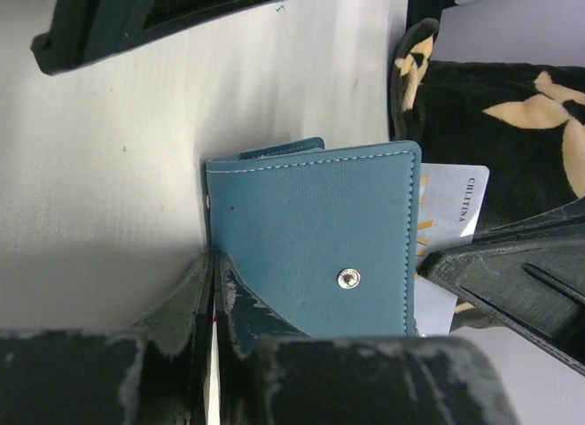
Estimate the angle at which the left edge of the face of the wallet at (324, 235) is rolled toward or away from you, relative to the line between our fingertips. away from me by 4 deg
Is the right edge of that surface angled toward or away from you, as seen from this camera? away from me
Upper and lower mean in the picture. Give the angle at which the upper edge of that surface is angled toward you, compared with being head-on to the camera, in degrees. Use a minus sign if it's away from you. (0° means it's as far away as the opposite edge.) 19
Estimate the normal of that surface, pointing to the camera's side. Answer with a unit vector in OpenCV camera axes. (0.13, 0.26, -0.96)
